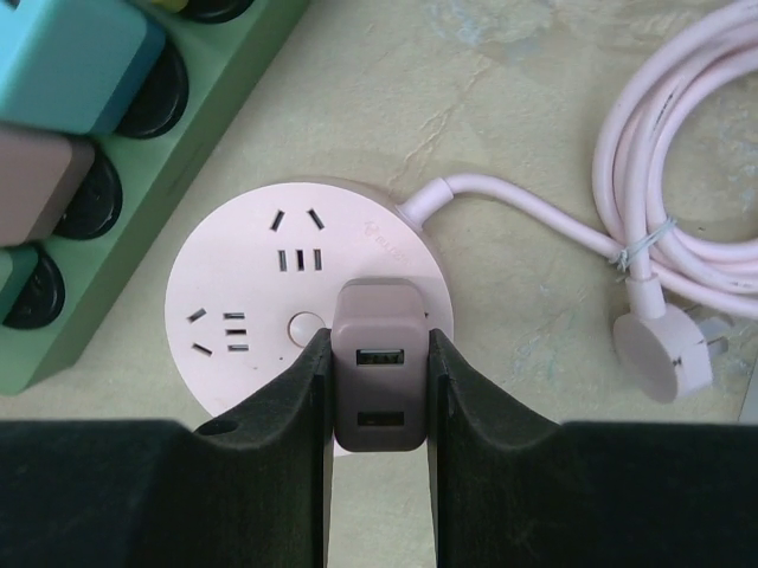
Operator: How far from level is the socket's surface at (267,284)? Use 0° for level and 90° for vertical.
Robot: 2°
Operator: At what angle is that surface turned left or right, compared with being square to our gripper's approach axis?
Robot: 4° left
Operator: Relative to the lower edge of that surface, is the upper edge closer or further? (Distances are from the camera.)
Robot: closer
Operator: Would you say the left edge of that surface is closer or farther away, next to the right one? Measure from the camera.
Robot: farther away
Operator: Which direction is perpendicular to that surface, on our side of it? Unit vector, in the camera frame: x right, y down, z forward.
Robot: (-0.08, 0.29, -0.95)
